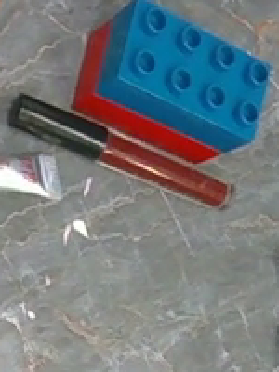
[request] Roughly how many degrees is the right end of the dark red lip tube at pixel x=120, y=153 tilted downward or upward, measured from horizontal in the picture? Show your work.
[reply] Ends: right x=228, y=200; left x=12, y=105
Result: downward by 24 deg
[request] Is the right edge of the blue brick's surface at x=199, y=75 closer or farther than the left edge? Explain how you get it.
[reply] Normal (right, down, forward): x=0.51, y=-0.17, z=-0.84
Result: farther
